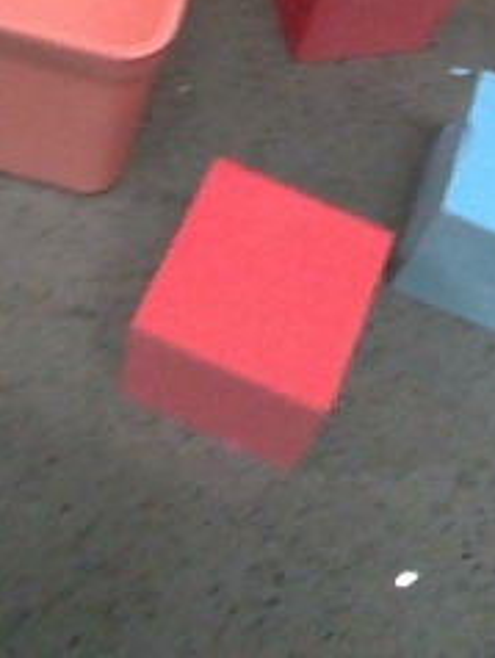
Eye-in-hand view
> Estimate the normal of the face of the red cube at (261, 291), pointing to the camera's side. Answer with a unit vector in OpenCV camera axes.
(0.16, -0.33, -0.93)
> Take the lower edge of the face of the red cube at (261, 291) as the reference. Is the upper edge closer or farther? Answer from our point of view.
Farther
